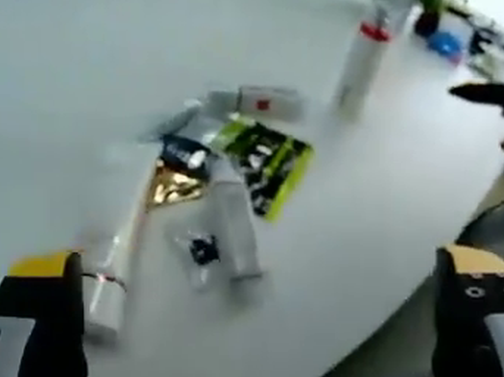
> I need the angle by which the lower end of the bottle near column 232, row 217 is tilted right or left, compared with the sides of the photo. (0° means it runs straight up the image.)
10° right
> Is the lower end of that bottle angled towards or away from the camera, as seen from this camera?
towards
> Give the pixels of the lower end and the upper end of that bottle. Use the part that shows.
column 243, row 279 and column 222, row 155
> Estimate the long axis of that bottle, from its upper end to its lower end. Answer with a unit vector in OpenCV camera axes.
[0.18, 0.77, -0.62]
